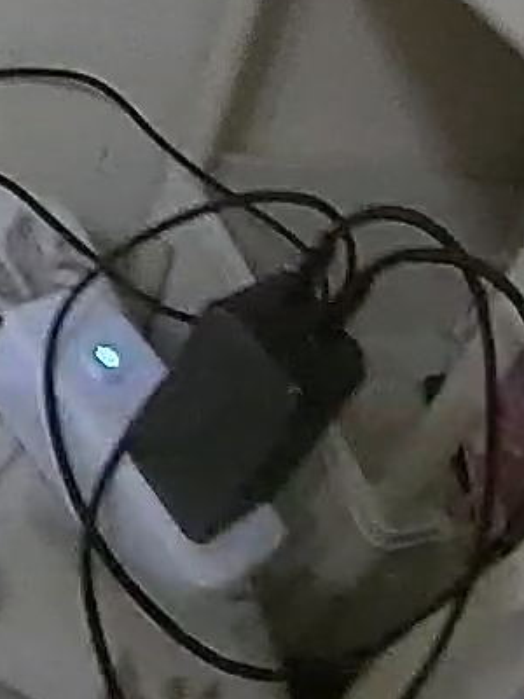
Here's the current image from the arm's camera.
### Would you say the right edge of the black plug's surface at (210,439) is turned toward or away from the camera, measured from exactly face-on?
Toward the camera.

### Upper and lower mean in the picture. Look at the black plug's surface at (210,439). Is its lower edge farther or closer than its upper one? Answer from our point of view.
Farther.

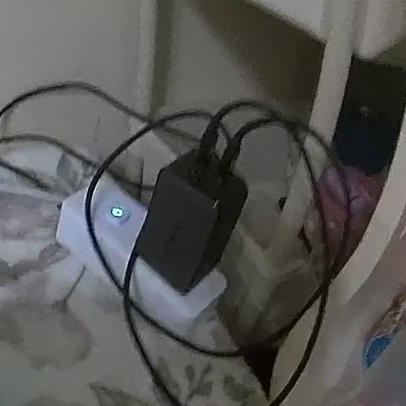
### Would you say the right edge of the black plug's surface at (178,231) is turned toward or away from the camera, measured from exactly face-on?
Toward the camera.

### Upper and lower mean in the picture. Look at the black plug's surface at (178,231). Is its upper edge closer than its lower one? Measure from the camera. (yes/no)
Yes.

